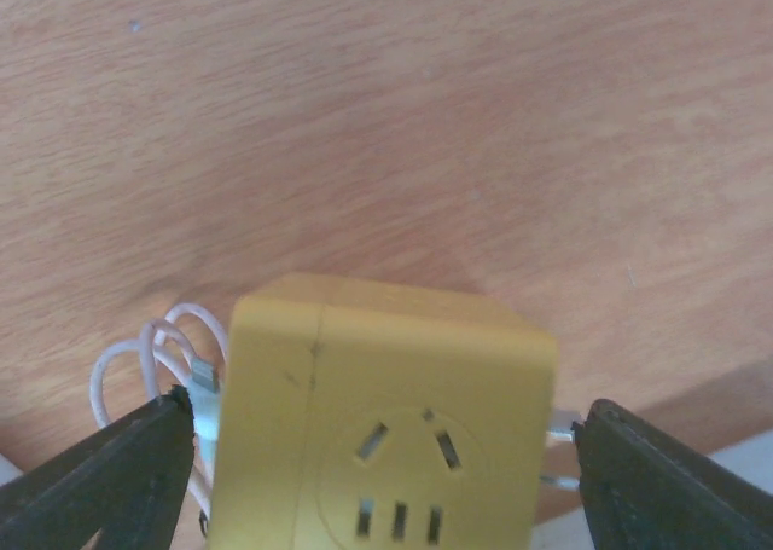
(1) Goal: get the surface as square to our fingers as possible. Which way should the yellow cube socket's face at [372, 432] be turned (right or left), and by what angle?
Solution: 0 degrees
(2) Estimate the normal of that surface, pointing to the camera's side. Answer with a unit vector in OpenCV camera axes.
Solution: [-0.01, 0.05, -1.00]
